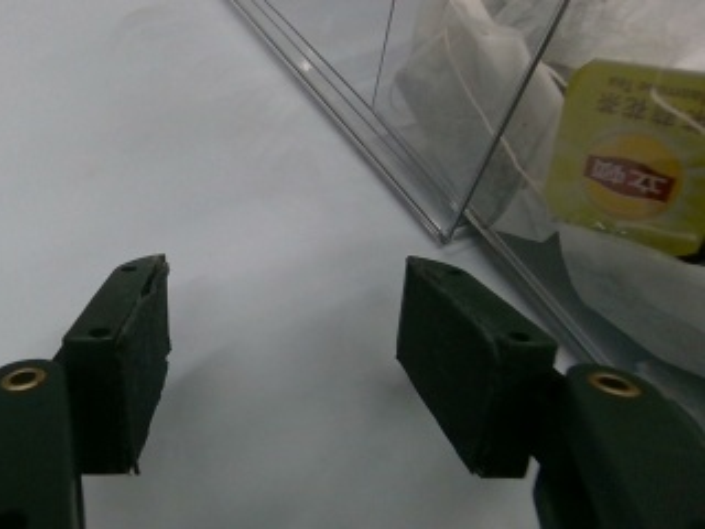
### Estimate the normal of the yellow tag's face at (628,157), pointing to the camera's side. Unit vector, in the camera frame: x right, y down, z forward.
x=-0.80, y=0.32, z=-0.50

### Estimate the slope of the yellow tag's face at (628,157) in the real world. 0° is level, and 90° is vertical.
83 degrees

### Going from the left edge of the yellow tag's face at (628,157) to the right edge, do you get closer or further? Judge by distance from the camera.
closer

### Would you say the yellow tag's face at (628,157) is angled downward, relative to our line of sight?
yes

